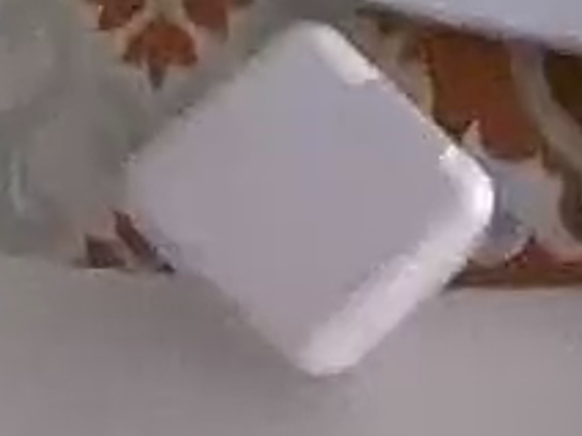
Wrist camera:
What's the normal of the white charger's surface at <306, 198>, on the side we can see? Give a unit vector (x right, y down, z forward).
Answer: x=-0.18, y=-0.13, z=-0.97
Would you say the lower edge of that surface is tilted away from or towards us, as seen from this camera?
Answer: Towards us
